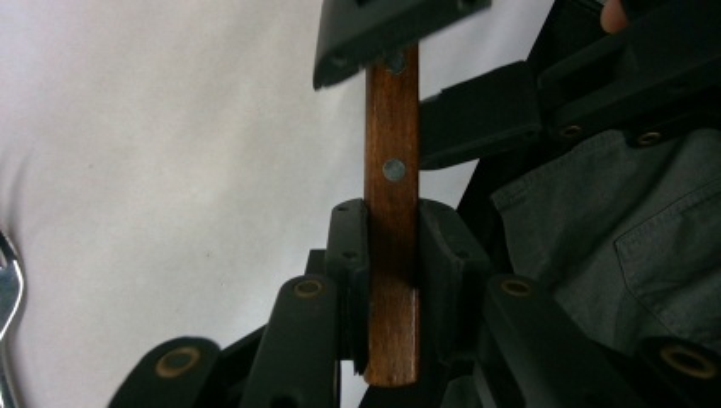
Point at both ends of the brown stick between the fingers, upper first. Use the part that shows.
(390, 47) and (395, 387)
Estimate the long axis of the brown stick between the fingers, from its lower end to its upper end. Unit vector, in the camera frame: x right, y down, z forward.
x=-0.02, y=-1.00, z=-0.04
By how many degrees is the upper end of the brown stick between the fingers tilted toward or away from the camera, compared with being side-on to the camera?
toward by 5°
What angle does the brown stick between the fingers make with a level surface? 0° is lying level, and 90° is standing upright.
0°
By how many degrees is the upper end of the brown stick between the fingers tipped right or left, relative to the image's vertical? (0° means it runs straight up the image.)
left by 1°
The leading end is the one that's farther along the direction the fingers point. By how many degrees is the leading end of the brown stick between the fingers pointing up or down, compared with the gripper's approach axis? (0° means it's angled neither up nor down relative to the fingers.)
up by 74°
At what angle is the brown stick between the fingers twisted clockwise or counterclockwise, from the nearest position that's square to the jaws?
counterclockwise by 1°
